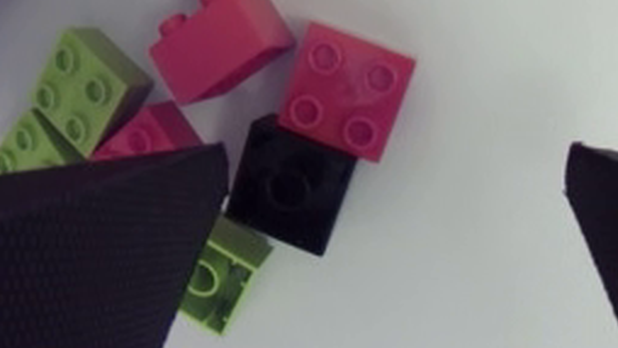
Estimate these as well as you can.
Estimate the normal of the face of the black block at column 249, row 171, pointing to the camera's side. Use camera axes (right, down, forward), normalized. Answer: x=-0.24, y=0.25, z=-0.94
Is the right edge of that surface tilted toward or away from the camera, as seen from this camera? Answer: Toward
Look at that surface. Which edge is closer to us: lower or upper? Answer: Upper
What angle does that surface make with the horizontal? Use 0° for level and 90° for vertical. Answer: 1°
